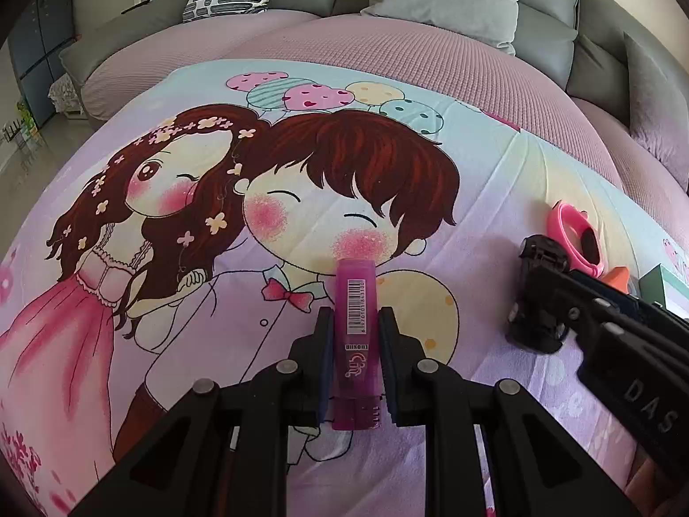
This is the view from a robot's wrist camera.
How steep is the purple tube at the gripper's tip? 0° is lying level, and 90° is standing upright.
5 degrees
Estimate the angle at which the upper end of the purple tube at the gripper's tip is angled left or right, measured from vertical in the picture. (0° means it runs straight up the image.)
1 degree left
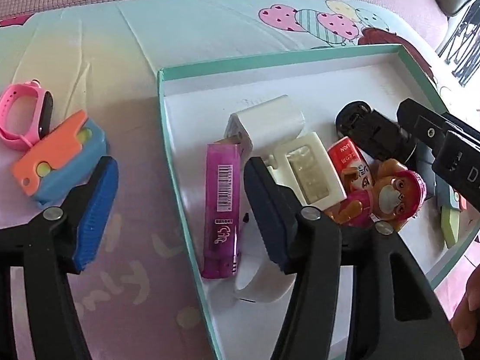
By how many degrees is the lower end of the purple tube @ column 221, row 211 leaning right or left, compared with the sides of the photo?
1 degree left
